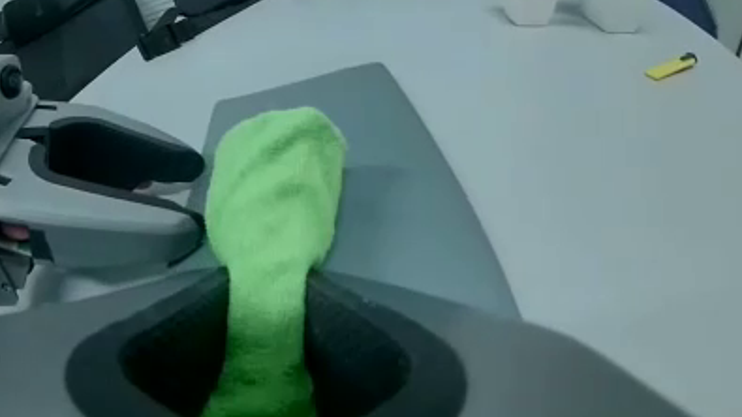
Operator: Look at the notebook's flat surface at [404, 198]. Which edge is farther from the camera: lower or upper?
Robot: upper
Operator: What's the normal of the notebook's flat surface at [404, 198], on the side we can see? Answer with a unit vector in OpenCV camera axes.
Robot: (-0.02, -0.56, -0.83)
